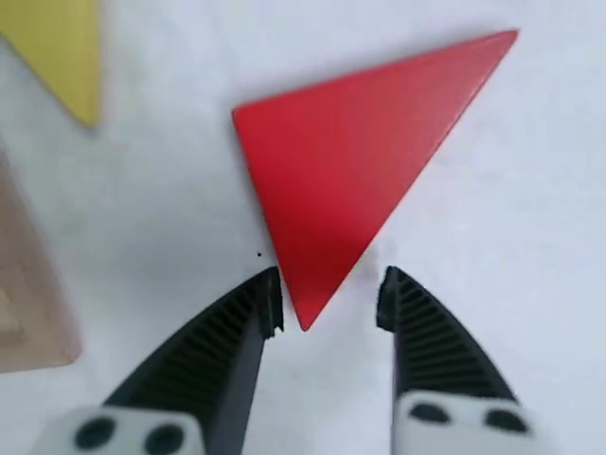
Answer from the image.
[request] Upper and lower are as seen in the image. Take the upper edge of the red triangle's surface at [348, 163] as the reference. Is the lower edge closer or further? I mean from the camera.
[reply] Further.
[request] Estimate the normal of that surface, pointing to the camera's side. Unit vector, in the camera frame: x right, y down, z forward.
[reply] (-0.04, 0.38, -0.92)
